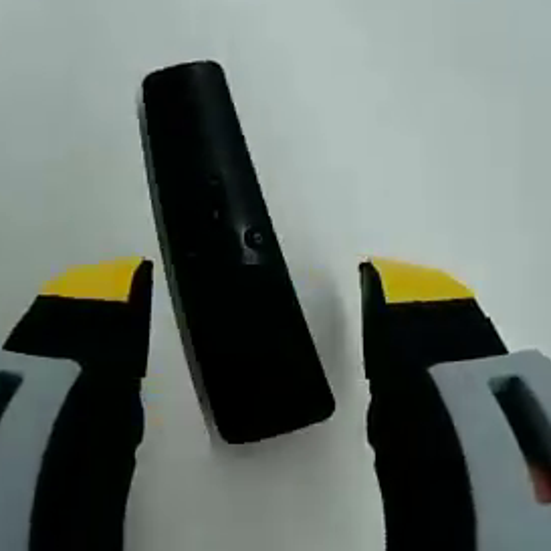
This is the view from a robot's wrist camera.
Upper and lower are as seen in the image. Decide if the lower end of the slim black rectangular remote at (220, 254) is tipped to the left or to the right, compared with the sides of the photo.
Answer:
To the right.
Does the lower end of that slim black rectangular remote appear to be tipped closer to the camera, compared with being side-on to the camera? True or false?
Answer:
True.
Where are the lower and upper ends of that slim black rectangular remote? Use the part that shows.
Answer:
(274, 436) and (178, 65)
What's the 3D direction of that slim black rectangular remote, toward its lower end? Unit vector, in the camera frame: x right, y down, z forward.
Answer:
[0.28, 0.92, -0.25]
